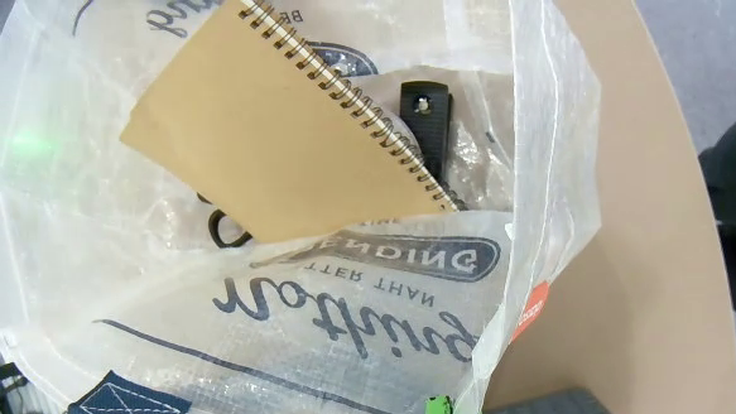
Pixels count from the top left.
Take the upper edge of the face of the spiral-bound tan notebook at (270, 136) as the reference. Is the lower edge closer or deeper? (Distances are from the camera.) Deeper
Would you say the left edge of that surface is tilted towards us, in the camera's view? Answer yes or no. No
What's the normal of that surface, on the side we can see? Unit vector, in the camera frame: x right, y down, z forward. x=-0.14, y=0.68, z=-0.72
